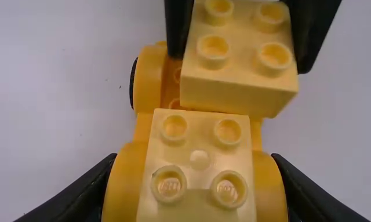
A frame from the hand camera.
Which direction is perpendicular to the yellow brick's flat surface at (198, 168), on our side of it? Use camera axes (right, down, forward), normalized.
(-0.01, -0.41, -0.91)
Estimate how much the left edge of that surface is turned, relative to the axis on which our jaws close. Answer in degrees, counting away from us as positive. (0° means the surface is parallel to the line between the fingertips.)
-1
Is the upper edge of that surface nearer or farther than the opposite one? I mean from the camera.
farther
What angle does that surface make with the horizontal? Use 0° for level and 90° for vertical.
2°
